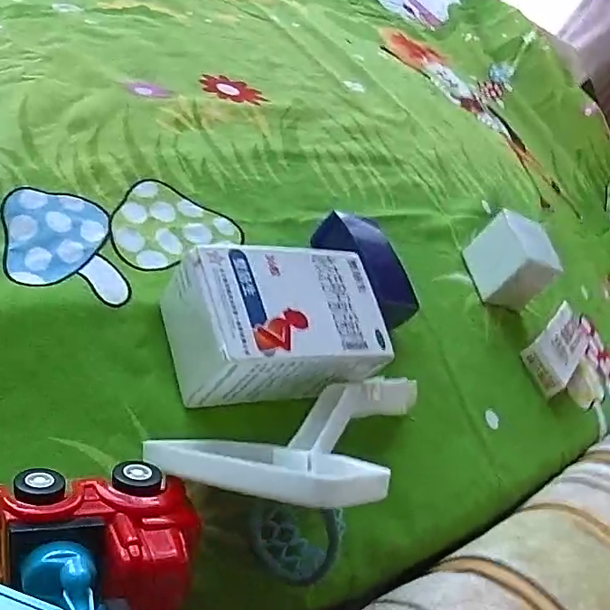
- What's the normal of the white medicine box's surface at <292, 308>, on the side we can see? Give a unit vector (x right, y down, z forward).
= [0.51, -0.48, -0.71]
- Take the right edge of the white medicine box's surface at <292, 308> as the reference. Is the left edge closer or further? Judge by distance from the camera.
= Closer.
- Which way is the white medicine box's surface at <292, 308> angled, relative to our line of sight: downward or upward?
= Upward.
